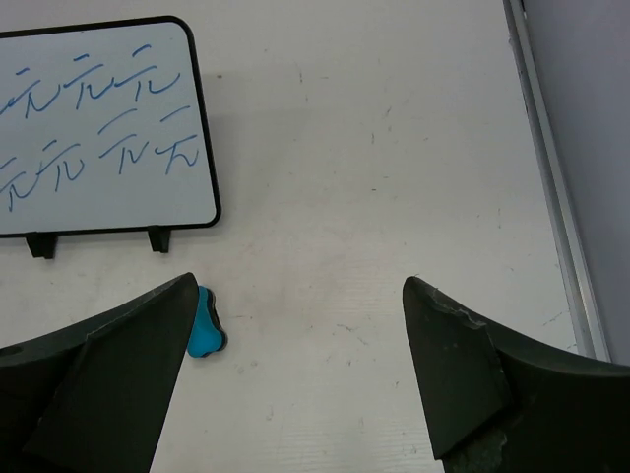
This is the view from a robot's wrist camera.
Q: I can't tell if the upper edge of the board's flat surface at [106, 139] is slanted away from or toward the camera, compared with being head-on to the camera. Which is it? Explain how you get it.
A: Normal (right, down, forward): (-0.06, 0.35, -0.93)
Result: Toward.
